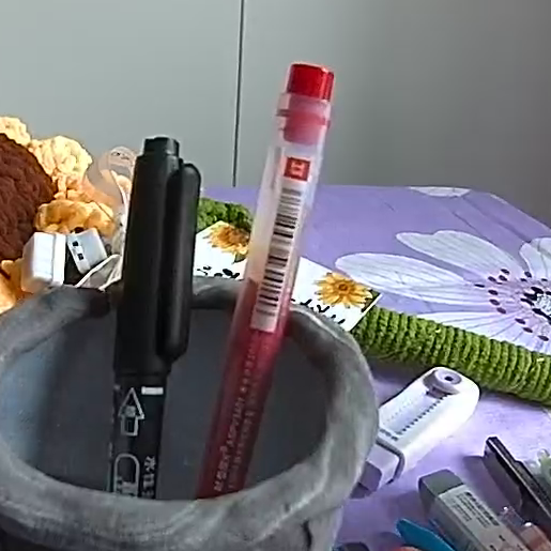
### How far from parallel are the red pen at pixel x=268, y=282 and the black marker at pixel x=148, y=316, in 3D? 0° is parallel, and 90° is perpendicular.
6 deg.

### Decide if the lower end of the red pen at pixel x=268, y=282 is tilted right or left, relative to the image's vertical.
Left.

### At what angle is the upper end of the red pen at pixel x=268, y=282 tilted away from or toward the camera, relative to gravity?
17 deg away.

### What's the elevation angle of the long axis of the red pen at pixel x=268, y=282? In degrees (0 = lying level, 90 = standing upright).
71 deg.

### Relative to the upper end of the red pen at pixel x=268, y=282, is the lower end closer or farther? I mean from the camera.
Farther.

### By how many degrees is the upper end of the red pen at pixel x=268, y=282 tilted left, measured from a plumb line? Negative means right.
-7

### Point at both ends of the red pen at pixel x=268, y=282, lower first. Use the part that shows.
x=215, y=500 and x=315, y=65

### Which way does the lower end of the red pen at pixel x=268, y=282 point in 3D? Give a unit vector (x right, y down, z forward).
[-0.23, 0.96, 0.13]

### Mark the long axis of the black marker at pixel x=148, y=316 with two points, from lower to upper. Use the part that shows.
x=130, y=496 and x=167, y=137

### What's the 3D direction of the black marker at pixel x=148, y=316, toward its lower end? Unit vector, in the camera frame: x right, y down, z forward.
[-0.14, 0.99, 0.08]

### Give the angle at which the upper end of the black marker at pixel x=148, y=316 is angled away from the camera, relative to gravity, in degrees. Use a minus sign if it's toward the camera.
20

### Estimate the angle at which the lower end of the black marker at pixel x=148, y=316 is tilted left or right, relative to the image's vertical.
6 deg left.

